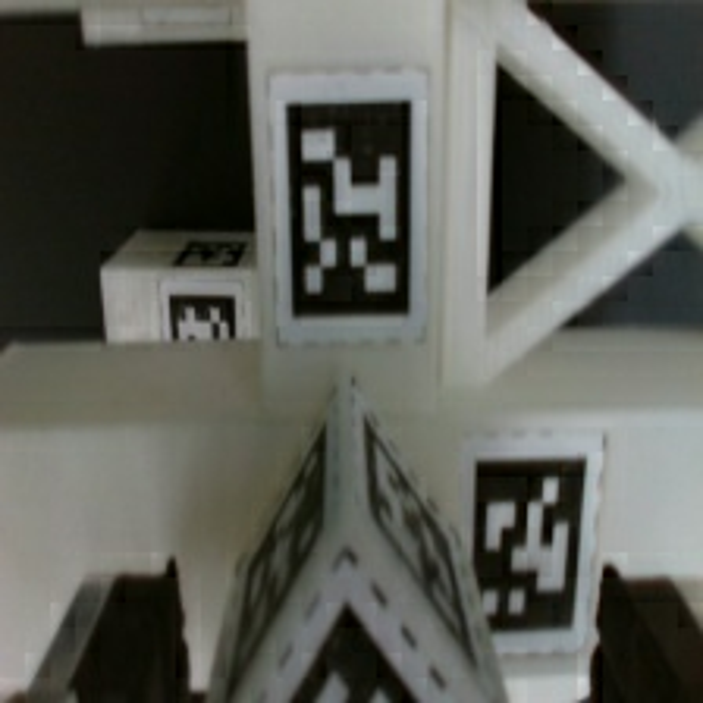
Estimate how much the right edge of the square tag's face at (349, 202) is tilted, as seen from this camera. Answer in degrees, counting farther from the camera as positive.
0
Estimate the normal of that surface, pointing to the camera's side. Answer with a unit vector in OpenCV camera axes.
x=0.01, y=0.30, z=-0.95
